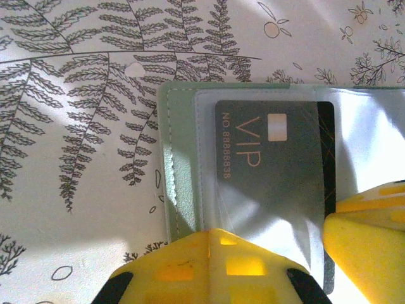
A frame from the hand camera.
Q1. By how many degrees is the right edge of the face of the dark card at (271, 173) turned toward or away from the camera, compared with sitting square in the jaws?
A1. away by 19 degrees

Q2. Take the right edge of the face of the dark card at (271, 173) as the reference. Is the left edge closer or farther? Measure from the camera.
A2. closer

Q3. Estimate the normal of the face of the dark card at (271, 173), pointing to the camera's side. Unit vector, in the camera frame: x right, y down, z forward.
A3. [0.30, 0.05, -0.95]

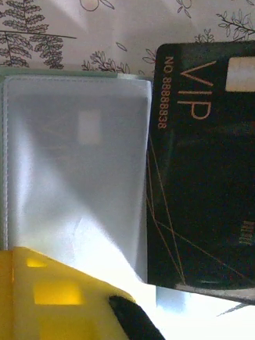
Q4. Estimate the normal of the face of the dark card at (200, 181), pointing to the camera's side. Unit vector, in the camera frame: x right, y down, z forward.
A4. [-0.23, 0.14, -0.96]

